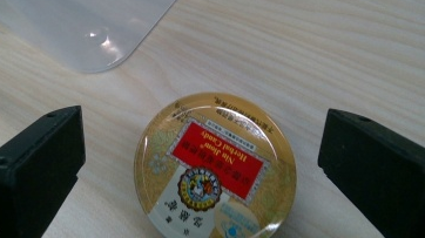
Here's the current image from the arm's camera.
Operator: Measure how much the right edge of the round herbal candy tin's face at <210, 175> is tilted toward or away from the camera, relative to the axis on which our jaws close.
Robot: 4° toward
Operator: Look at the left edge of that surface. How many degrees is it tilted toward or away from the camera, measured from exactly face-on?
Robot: 4° toward
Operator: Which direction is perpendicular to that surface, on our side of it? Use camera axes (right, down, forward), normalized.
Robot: x=0.08, y=-0.33, z=-0.94
